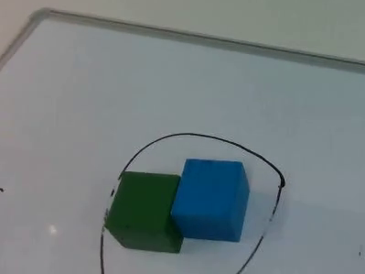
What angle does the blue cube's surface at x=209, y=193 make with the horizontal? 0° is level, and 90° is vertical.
2 deg
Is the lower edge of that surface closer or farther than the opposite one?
closer
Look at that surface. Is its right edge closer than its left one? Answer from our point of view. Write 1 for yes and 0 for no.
1
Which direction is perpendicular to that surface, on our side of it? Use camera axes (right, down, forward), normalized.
x=-0.23, y=-0.53, z=-0.82
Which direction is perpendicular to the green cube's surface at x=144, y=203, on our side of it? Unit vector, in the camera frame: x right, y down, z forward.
x=-0.27, y=-0.52, z=-0.82
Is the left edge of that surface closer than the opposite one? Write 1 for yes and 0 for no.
0
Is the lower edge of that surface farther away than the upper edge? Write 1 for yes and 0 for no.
0
